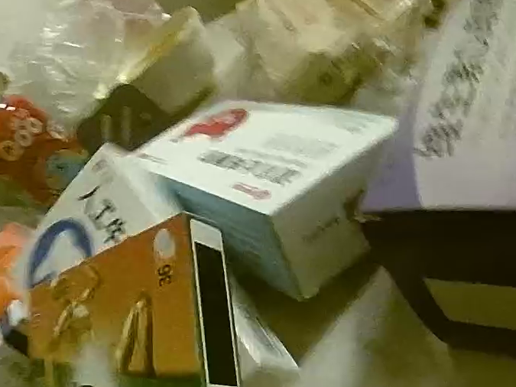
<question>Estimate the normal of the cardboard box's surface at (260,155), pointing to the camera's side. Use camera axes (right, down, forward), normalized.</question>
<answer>x=-0.35, y=-0.83, z=-0.43</answer>
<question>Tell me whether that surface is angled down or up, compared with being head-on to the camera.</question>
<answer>up</answer>
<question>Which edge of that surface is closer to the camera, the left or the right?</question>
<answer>right</answer>
